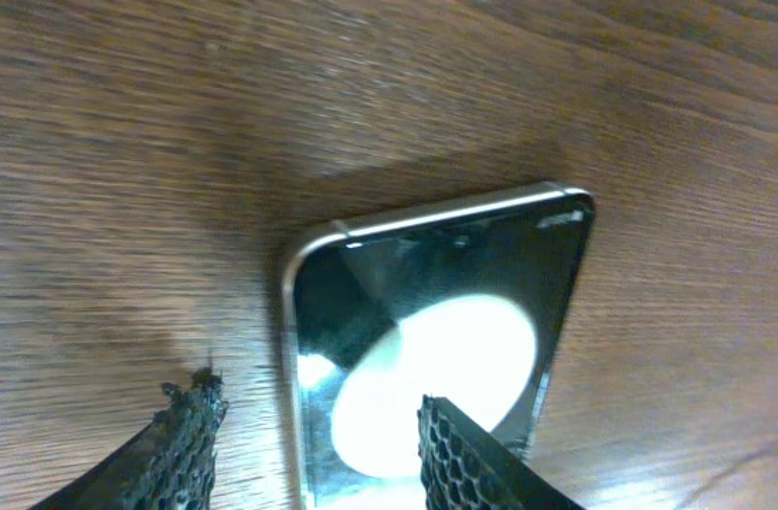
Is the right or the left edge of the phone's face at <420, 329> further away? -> right
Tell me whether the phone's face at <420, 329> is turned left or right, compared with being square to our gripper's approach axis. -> right
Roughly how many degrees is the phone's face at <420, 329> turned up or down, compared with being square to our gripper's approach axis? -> 2 degrees down
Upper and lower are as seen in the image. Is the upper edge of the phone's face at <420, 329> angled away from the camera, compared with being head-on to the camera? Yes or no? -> no
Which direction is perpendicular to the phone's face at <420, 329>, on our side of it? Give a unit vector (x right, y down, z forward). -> (0.44, 0.45, -0.78)
